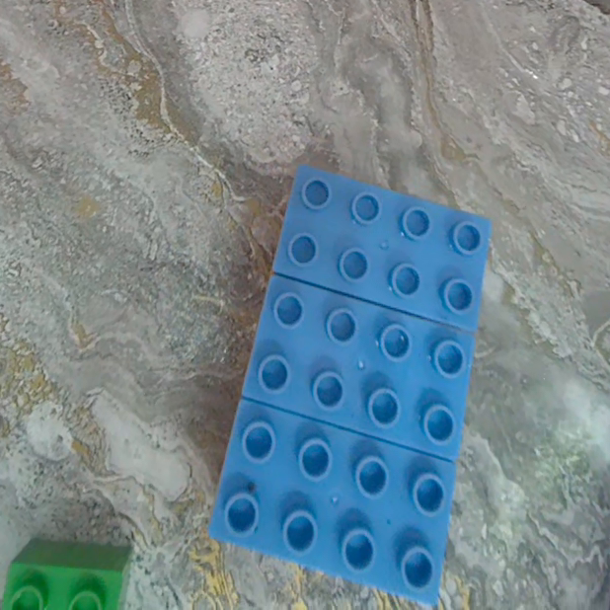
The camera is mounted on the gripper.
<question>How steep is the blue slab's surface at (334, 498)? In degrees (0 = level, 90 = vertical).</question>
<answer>3°.</answer>
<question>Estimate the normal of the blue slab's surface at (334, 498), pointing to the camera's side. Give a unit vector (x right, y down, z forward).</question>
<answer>[0.08, -0.03, -1.00]</answer>
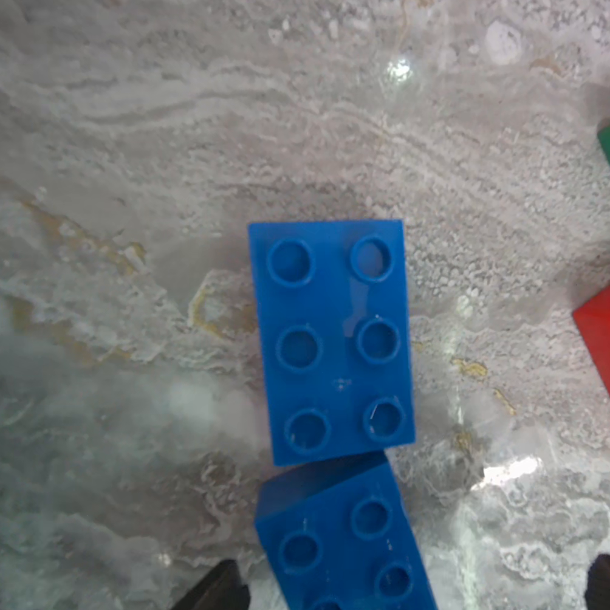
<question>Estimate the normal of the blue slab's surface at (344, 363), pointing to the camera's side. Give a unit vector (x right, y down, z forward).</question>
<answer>[-0.01, 0.03, -1.00]</answer>
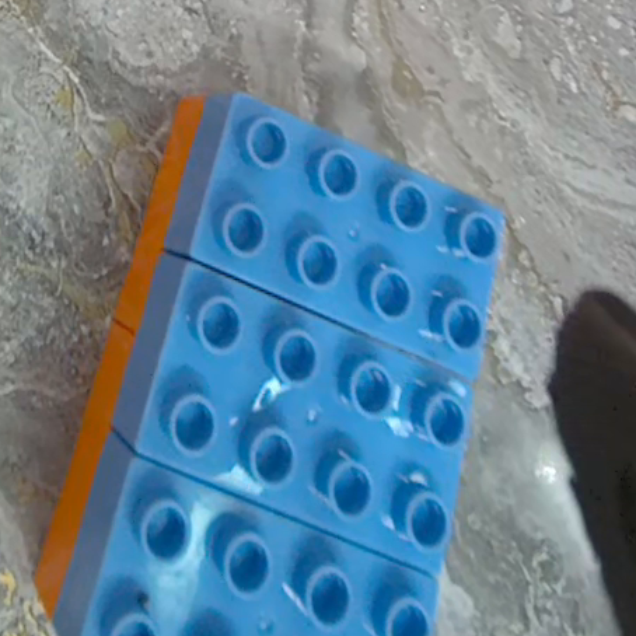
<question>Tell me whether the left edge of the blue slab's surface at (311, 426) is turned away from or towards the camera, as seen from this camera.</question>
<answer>Towards.</answer>
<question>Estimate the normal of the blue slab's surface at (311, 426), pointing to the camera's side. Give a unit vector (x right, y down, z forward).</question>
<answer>[0.43, 0.10, -0.90]</answer>
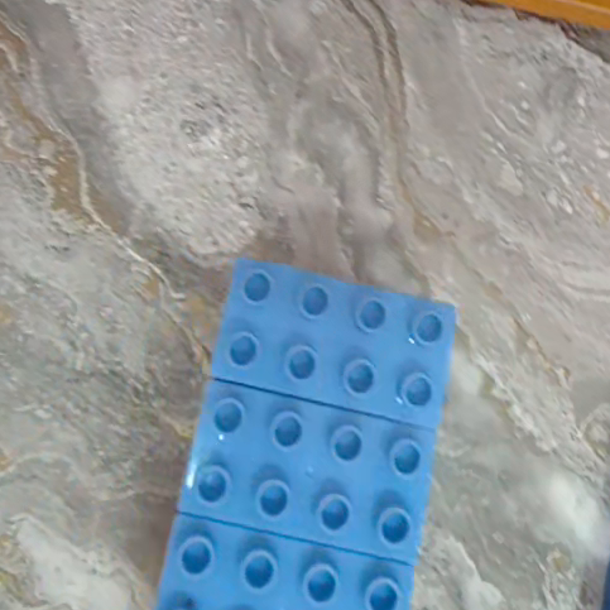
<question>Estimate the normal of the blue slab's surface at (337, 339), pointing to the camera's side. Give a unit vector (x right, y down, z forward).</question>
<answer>[0.04, -0.09, -0.99]</answer>
